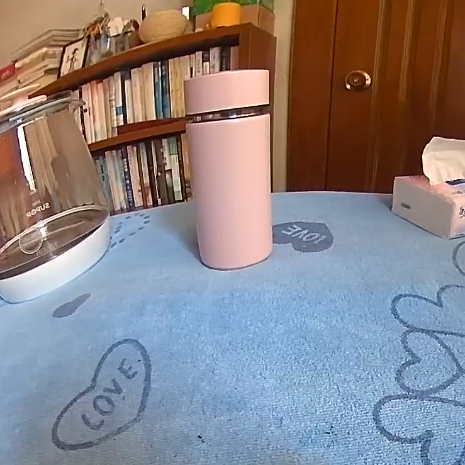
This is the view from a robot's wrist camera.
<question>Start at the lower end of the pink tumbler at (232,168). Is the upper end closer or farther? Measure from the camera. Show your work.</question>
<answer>Ends: upper (227,71); lower (241,267)
Axis, lower to upper (right, down, forward): x=-0.13, y=-0.92, z=-0.37
Result: closer</answer>
